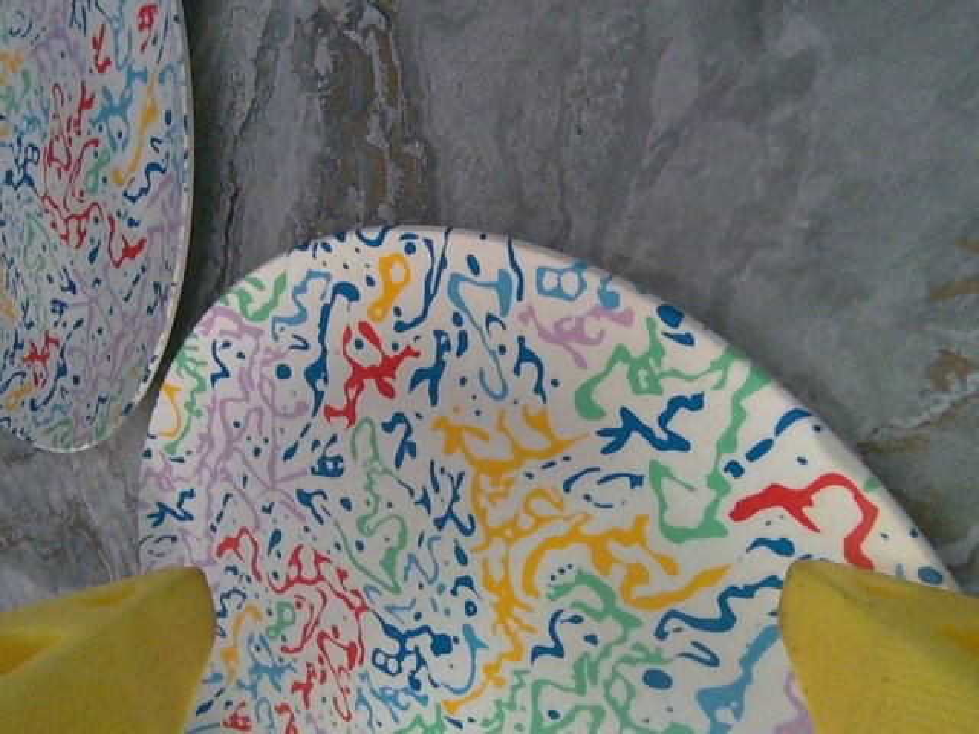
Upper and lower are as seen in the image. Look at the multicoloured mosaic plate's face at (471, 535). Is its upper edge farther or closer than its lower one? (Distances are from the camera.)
closer
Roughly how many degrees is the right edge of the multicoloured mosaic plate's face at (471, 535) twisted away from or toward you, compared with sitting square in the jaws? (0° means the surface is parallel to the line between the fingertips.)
31° toward me
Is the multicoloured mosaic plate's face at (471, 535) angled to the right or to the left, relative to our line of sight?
to the left
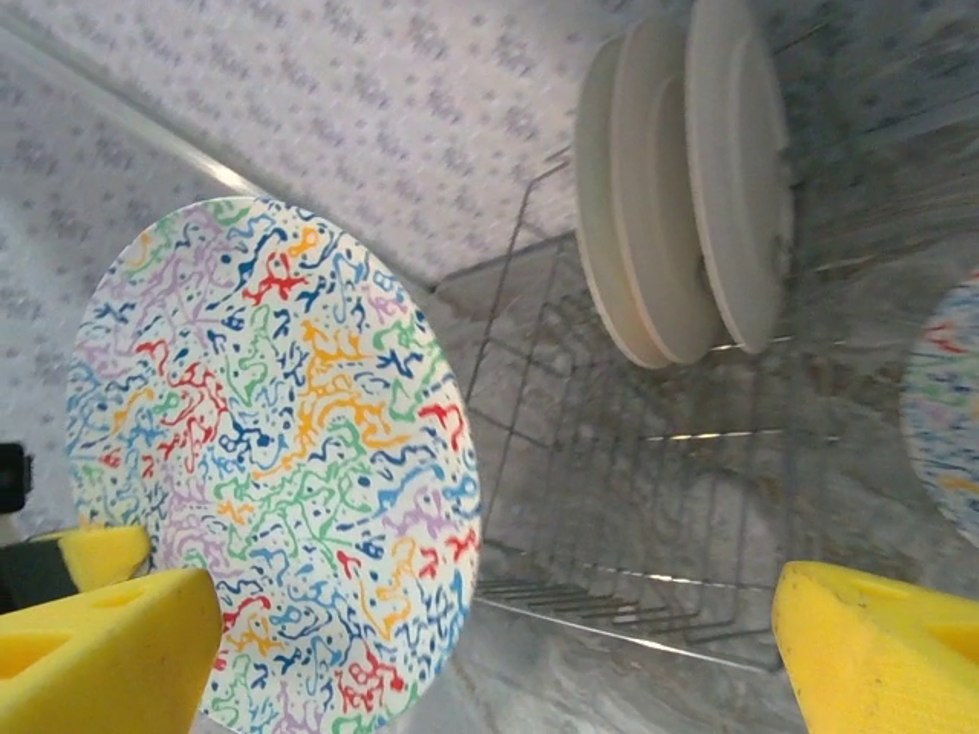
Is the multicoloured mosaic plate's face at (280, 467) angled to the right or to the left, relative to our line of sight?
to the left
